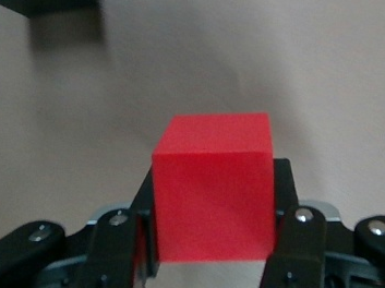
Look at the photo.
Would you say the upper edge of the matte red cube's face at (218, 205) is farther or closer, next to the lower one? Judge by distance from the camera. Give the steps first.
Normal (right, down, forward): [-0.11, 0.33, -0.94]
Result: Closer.

